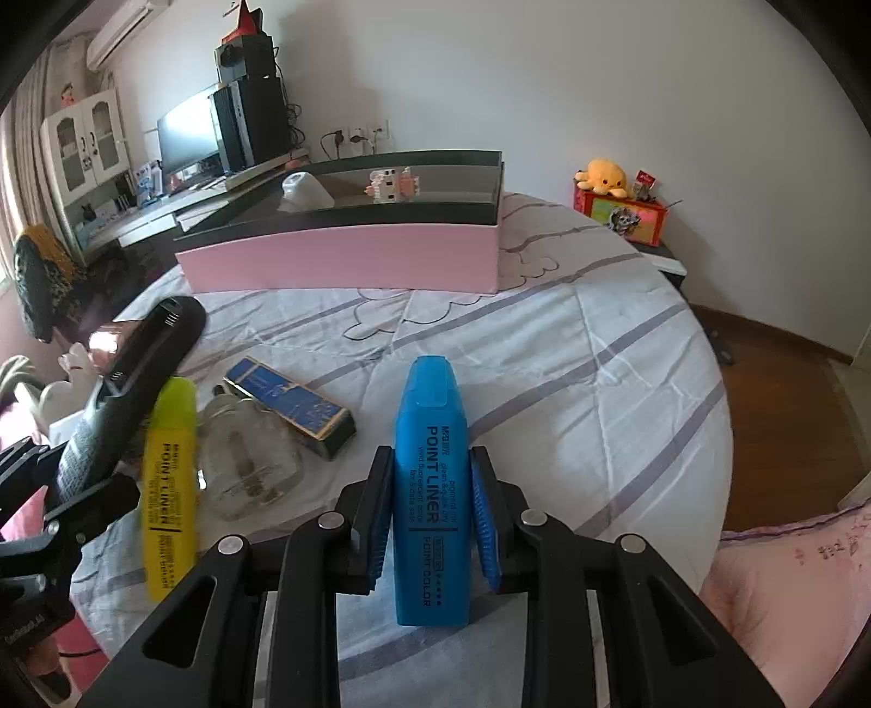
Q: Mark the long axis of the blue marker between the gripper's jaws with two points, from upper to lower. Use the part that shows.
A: (428, 356) and (433, 625)
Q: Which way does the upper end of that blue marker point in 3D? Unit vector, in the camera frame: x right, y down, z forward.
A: x=-0.03, y=-0.80, z=0.60
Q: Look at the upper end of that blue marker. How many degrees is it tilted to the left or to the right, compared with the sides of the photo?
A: left by 1 deg
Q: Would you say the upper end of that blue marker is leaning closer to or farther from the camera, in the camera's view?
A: farther
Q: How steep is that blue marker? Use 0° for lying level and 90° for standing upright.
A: 12 deg
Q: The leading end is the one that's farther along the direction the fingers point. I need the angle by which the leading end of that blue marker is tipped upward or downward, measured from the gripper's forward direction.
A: up by 42 deg
